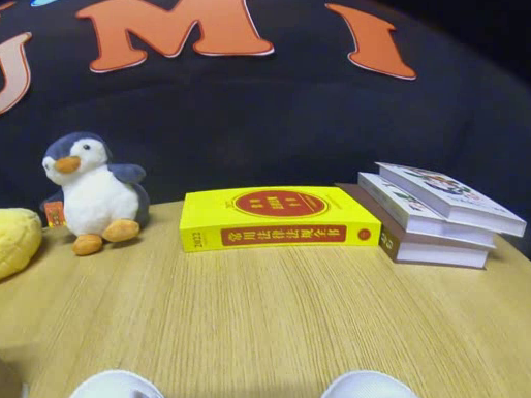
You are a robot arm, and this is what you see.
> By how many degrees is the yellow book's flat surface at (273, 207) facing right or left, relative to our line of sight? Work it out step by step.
Normal (right, down, forward): [-0.02, -0.95, -0.33]
Result: 1° left.
